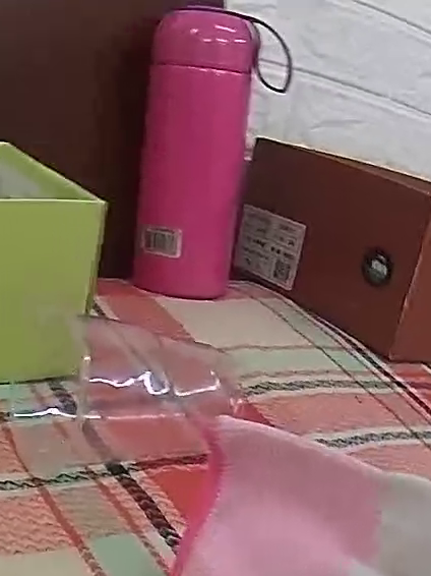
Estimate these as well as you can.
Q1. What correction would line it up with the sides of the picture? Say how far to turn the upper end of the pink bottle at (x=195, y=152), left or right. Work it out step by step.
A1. Ends: upper (x=208, y=10); lower (x=181, y=297)
Result: turn it left by 5°

